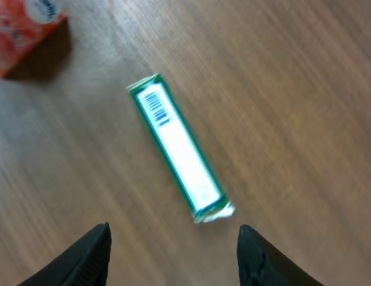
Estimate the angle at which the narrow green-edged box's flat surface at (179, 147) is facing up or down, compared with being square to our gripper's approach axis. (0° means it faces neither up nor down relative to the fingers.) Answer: up by 32 deg
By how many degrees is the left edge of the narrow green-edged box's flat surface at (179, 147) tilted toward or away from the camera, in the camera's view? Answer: toward by 4 deg
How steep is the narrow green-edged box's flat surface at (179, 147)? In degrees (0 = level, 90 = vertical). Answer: 1 deg
